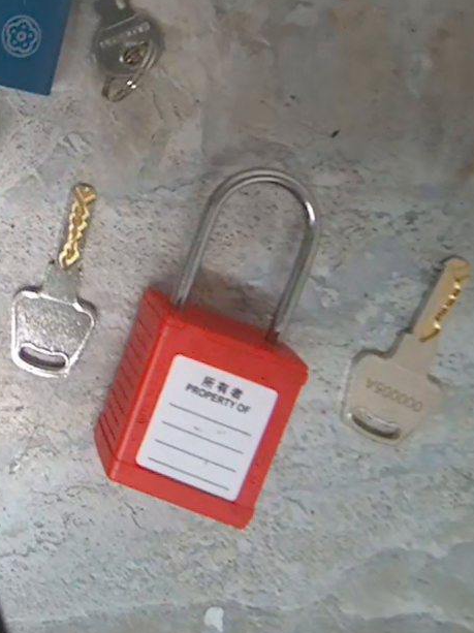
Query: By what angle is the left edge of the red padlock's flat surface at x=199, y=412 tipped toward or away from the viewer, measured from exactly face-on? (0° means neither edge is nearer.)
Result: 18 degrees toward the viewer
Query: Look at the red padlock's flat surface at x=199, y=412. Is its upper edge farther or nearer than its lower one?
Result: nearer
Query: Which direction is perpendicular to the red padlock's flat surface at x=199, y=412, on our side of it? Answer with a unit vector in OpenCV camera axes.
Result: x=0.33, y=0.36, z=-0.87
